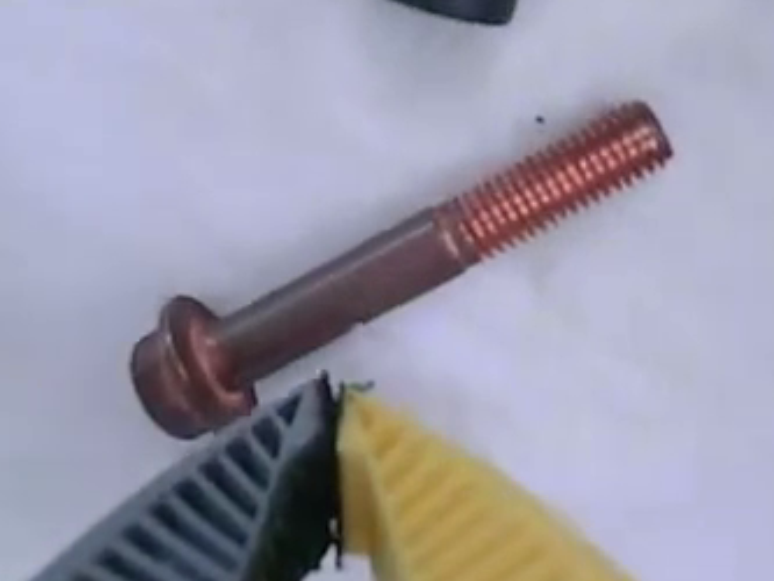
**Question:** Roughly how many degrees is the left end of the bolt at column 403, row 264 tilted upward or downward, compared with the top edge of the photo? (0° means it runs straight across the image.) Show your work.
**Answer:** Ends: left column 141, row 403; right column 662, row 126
Result: 28° down

